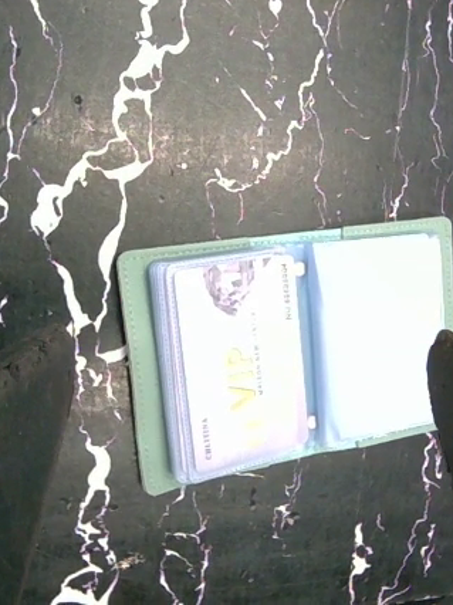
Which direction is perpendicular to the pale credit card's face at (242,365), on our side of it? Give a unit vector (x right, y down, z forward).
(0.34, 0.12, -0.93)

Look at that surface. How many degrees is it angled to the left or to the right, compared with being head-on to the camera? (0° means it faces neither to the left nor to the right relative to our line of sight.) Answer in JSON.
{"direction": "right", "degrees": 22}

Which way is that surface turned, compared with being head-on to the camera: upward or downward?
Down.

